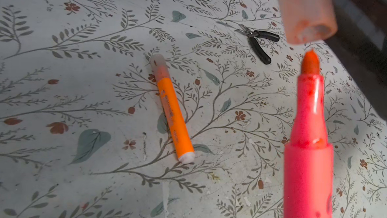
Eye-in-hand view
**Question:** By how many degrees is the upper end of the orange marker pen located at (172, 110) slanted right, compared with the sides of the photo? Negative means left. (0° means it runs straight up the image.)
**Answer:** -17

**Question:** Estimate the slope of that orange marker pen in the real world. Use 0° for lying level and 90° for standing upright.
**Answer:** 0°

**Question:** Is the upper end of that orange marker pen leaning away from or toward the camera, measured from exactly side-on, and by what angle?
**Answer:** 36° away from the camera

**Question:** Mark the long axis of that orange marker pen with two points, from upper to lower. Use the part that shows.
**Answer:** (155, 54) and (188, 163)

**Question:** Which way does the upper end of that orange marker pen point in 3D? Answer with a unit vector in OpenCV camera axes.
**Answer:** x=-0.25, y=-0.79, z=0.56

